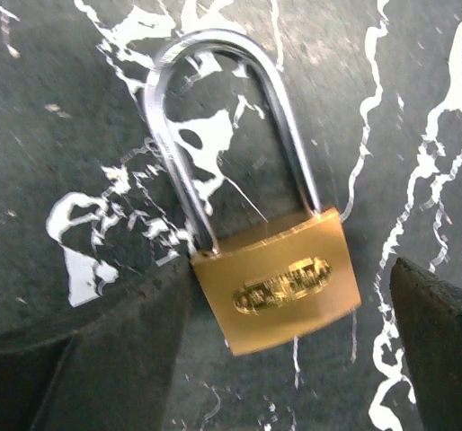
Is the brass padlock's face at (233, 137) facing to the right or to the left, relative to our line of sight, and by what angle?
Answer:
5° right
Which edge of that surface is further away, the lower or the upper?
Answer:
lower
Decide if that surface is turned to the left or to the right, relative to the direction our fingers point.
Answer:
right
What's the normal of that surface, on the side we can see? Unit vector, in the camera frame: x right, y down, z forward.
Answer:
[0.09, 0.34, -0.94]
